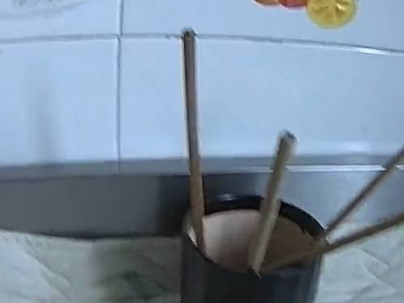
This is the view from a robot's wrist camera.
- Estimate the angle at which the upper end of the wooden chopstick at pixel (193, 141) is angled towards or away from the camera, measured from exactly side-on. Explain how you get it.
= Ends: upper (188, 28); lower (201, 255)
Axis, lower to upper (right, down, forward): (-0.05, -0.88, -0.48)
Result: towards by 29°
